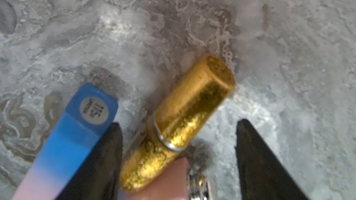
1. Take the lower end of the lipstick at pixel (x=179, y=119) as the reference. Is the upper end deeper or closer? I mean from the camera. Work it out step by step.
Ends: upper (x=223, y=61); lower (x=124, y=190)
Axis, lower to upper (right, down, forward): [0.57, -0.65, -0.50]
Result: Closer.
